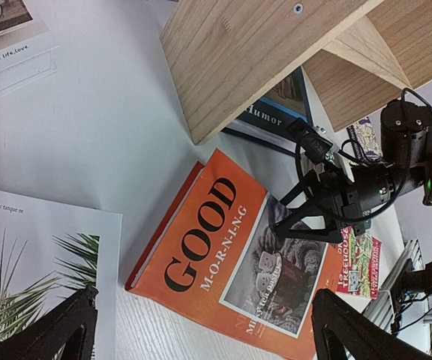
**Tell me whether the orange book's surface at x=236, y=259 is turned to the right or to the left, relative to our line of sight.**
Right

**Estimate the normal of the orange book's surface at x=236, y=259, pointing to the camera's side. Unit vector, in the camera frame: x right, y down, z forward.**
[0.49, -0.27, -0.83]

